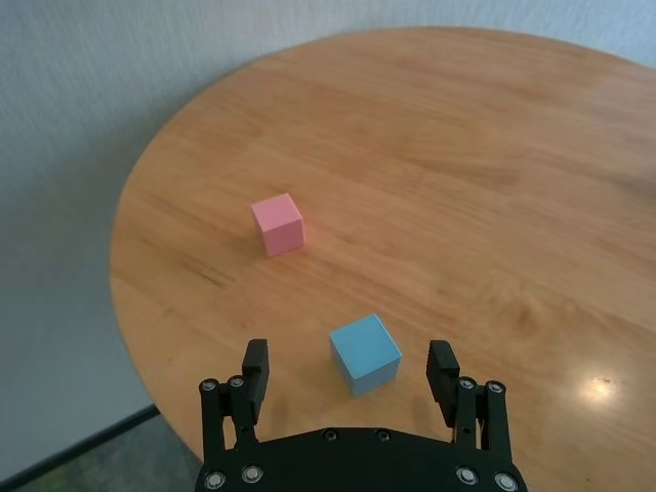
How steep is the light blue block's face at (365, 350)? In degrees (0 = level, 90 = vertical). 1°.
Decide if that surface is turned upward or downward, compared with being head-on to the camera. Up.
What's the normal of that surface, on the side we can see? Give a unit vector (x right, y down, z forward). [-0.04, -0.64, -0.76]
